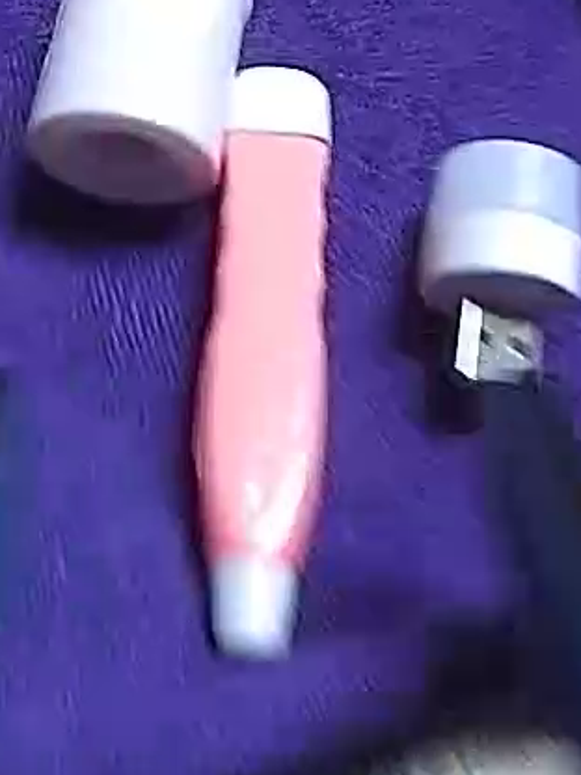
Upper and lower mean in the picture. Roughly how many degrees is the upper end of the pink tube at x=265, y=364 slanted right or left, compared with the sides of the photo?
Right by 4°.
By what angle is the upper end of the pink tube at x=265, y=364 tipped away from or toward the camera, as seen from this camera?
Away by 25°.
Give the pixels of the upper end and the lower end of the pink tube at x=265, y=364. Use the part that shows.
x=283, y=68 and x=245, y=658
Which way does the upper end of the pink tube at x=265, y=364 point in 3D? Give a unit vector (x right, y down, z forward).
(0.05, -0.93, 0.37)
